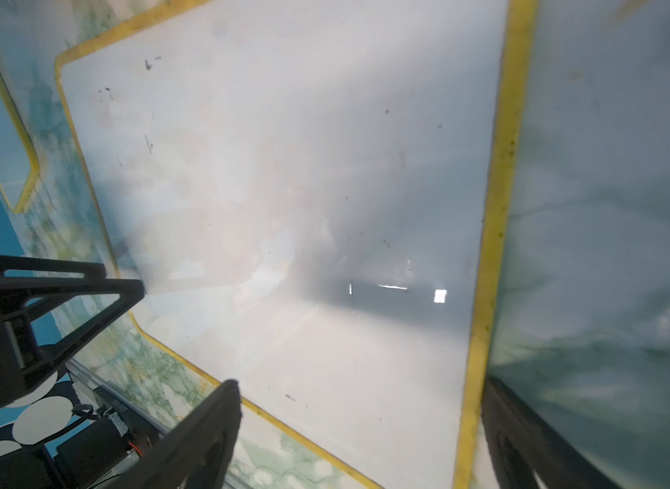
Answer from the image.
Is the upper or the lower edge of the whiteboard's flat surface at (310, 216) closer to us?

Upper.

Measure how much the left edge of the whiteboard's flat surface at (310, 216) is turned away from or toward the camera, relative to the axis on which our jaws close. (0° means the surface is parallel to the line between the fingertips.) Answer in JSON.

{"direction": "away", "degrees": 28}

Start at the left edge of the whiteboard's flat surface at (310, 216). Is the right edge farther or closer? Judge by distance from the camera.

Closer.

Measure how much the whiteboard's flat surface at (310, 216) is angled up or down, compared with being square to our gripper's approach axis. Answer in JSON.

{"direction": "up", "degrees": 7}

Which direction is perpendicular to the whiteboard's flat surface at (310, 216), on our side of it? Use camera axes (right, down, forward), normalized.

(-0.52, 0.30, -0.80)

